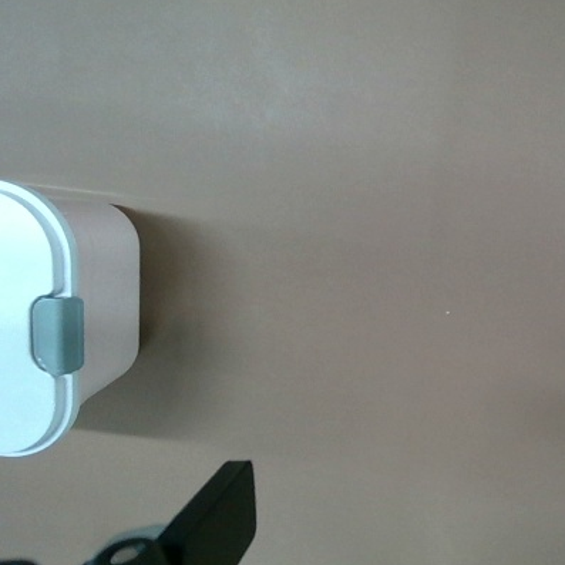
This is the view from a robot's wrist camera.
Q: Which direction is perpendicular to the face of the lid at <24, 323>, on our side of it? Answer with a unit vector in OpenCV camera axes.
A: [-0.29, 0.19, -0.94]
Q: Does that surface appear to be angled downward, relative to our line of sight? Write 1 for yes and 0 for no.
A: 1
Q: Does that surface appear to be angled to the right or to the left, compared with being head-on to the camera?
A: left
